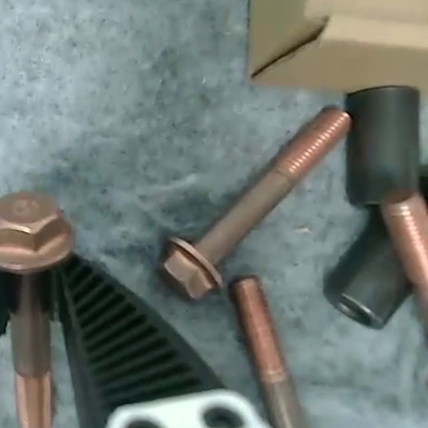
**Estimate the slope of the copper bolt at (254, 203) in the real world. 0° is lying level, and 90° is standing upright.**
6 degrees

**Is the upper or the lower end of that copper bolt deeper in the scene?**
the upper end

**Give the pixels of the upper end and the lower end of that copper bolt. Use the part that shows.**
(344, 111) and (173, 286)

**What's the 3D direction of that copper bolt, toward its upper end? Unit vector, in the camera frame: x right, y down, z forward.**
x=0.63, y=-0.66, z=0.40

